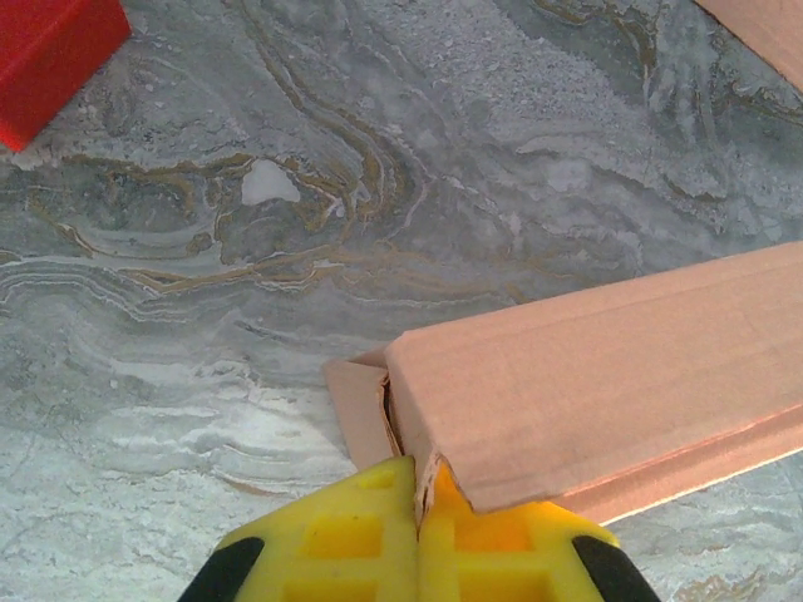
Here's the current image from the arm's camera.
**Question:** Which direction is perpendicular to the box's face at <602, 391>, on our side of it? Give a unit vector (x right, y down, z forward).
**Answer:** x=0.05, y=-0.68, z=-0.74

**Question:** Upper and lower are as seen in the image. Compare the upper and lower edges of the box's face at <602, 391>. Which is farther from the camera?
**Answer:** Upper

